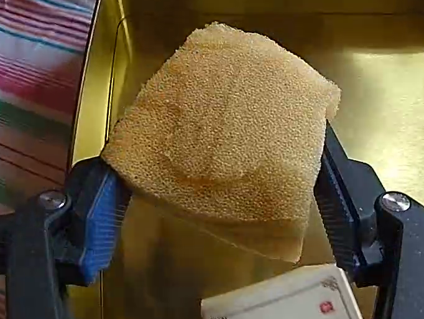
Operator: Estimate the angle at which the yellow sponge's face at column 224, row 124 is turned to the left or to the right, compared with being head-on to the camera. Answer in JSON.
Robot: {"direction": "left", "degrees": 1}
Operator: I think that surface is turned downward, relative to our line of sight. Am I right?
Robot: no
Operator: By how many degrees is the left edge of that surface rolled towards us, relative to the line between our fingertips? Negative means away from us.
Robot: -2
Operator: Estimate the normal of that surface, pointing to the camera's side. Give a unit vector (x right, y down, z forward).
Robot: (-0.04, -0.45, -0.89)
